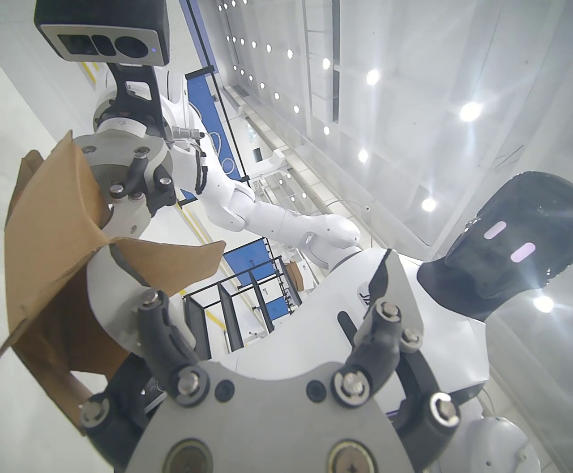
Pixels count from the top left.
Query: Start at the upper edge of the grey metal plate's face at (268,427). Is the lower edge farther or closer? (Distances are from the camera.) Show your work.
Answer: Normal (right, down, forward): (0.00, -0.85, -0.52)
Result: closer
